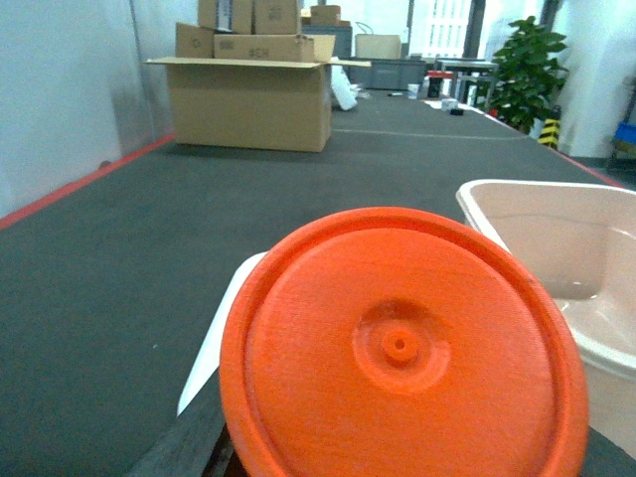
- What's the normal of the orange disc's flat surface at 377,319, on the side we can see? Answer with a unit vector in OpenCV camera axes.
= [0.01, -0.17, -0.98]
